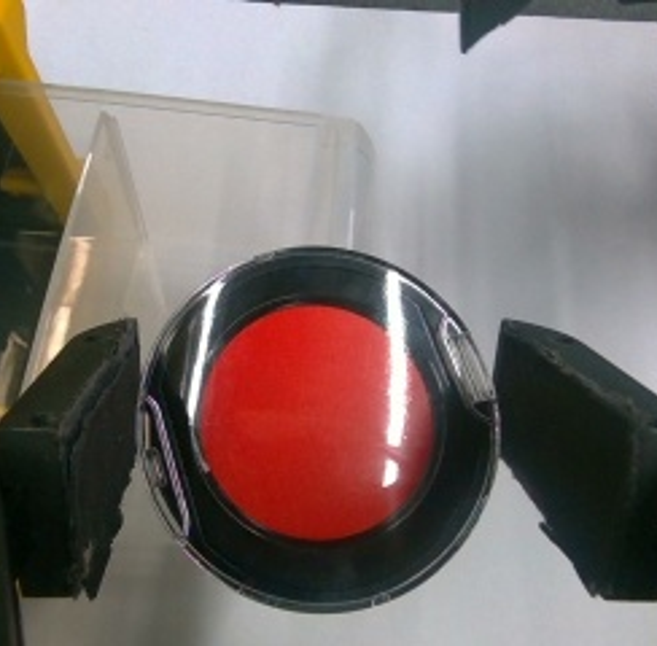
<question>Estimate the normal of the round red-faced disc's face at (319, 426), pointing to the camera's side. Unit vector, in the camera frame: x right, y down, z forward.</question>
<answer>(0.10, -0.29, -0.95)</answer>
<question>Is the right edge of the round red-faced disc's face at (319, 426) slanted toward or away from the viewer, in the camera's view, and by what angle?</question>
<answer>5° away from the viewer</answer>
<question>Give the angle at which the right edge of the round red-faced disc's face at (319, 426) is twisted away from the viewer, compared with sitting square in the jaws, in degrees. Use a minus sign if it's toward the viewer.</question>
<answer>0</answer>
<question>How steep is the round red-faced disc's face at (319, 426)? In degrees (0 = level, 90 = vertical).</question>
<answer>5°</answer>
